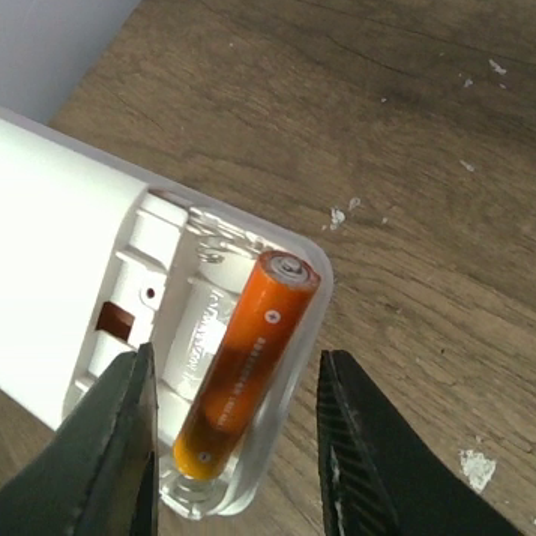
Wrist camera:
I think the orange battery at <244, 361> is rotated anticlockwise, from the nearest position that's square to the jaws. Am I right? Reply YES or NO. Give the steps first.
Ends: upper <292, 255>; lower <191, 478>
Axis, lower to upper (right, down, forward): (0.38, -0.86, -0.34)
Fingers: (-0.01, -0.56, 0.83)
Result: NO

